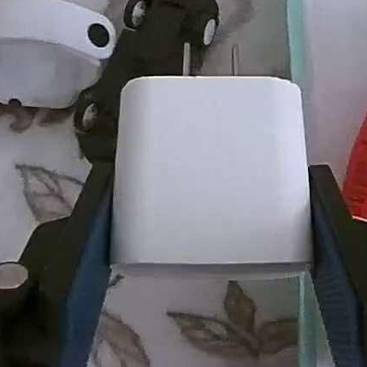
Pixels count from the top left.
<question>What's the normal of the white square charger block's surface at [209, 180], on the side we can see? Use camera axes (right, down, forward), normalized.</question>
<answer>[-0.05, -0.26, -0.96]</answer>
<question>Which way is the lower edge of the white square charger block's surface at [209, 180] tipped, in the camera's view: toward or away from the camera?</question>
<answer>Toward the camera</answer>
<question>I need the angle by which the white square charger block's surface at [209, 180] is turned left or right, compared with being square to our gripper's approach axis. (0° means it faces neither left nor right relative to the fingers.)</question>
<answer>Left by 2 deg</answer>
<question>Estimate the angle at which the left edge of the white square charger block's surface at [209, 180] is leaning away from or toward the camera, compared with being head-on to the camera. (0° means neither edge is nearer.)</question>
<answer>Away from the camera by 1 deg</answer>
